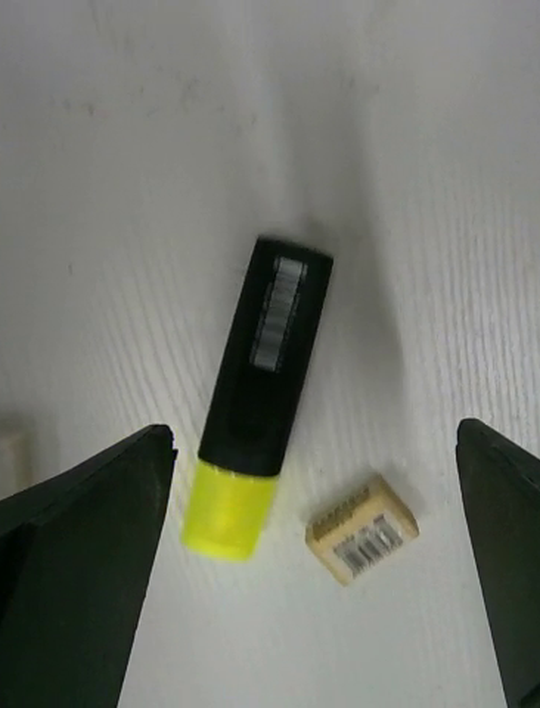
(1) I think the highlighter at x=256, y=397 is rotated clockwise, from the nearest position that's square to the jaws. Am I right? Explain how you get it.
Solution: Ends: upper x=293, y=244; lower x=217, y=557
Axis, lower to upper (right, down, forward): (0.23, -0.95, -0.19)
Fingers: (0.07, -0.76, 0.64)
Result: yes
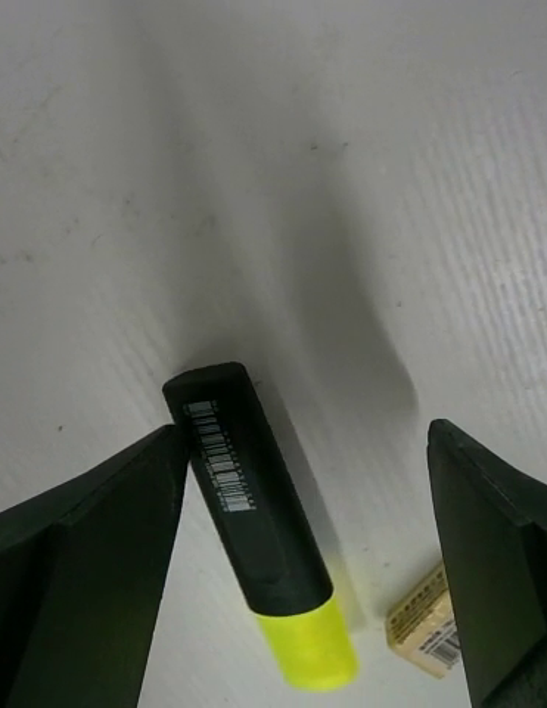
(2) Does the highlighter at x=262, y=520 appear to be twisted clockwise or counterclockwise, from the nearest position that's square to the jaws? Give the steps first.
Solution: Ends: upper x=201, y=365; lower x=330, y=693
Axis, lower to upper (right, down, forward): (-0.33, -0.92, -0.21)
Fingers: (0.05, -0.76, 0.65)
Result: counterclockwise
